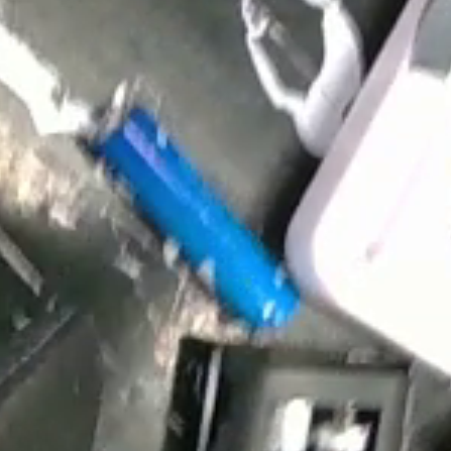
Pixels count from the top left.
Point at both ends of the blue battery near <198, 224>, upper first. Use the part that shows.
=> <112, 123> and <284, 323>
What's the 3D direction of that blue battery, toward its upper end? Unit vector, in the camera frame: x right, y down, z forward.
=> (-0.62, -0.73, -0.29)
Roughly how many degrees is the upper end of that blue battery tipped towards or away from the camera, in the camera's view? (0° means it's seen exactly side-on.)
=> 16° towards the camera
